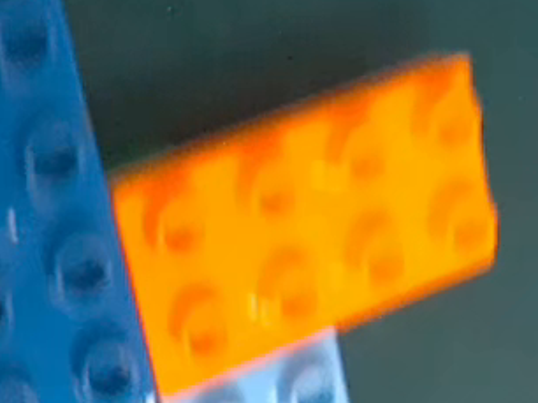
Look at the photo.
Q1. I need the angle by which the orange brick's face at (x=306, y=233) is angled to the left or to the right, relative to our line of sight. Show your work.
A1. Normal (right, down, forward): [0.45, 0.09, -0.89]
Result: to the right by 29°

